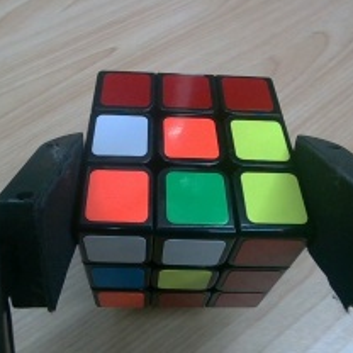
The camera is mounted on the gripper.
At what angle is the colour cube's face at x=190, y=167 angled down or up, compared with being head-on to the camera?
up by 31 degrees
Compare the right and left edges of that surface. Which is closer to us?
left
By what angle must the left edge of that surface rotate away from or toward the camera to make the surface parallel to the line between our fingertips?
turn it away from the camera by 3 degrees
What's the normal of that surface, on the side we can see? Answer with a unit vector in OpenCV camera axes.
(0.10, -0.49, -0.87)
